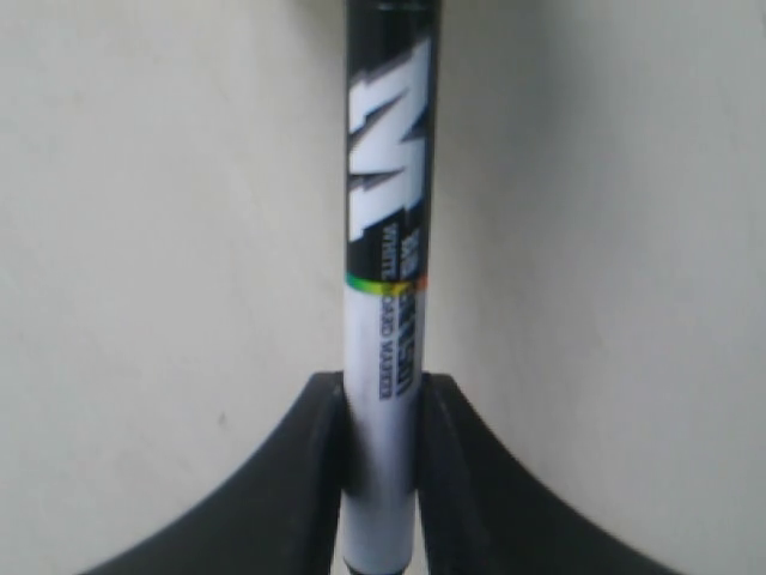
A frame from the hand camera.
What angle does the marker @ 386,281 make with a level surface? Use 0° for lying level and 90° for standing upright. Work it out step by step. Ends: lower 376,574; upper 395,0
Axis, upper to lower (right, down, forward): [-0.03, 0.93, 0.36]
Up: [-0.10, 0.34, -0.93]
Result: 0°.
